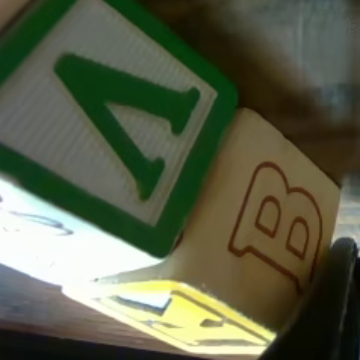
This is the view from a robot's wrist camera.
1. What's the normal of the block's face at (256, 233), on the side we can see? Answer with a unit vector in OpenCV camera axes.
x=0.47, y=-0.10, z=-0.88
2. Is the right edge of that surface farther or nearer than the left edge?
farther
